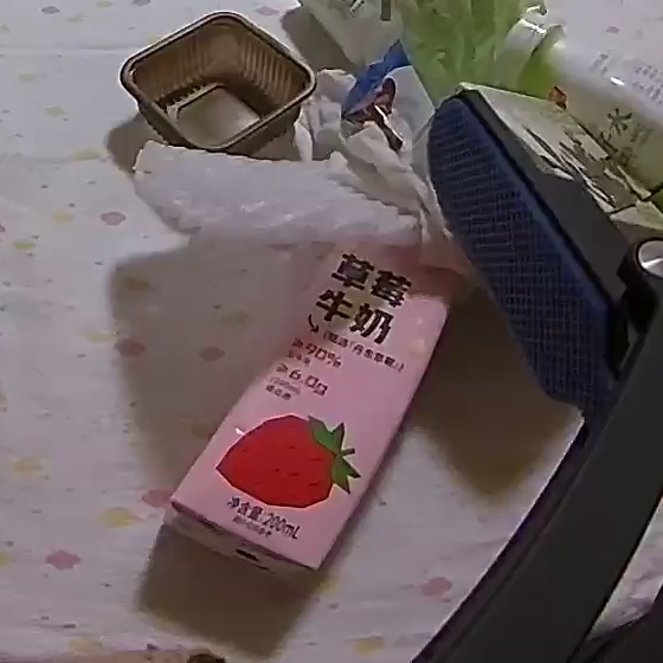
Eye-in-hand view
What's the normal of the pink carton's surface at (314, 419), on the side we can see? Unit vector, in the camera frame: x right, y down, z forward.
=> x=0.23, y=-0.44, z=-0.87
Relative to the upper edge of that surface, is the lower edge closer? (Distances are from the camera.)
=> yes
